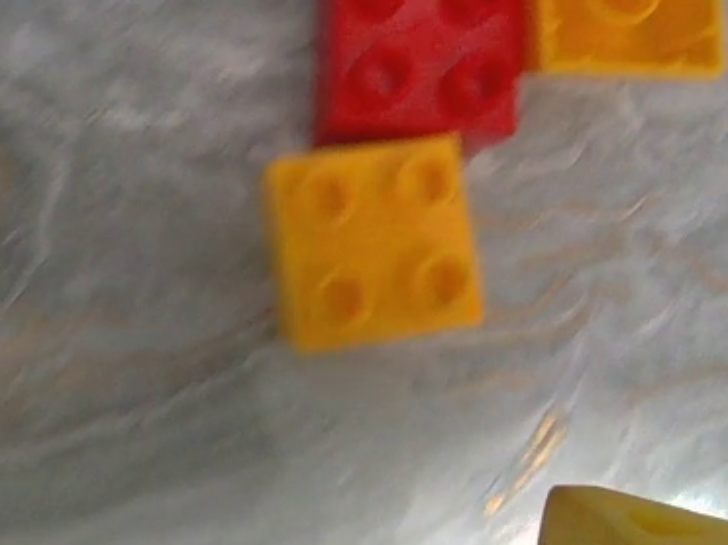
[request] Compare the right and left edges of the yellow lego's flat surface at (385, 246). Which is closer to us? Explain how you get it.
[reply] Normal (right, down, forward): x=0.23, y=-0.03, z=-0.97
Result: the left edge
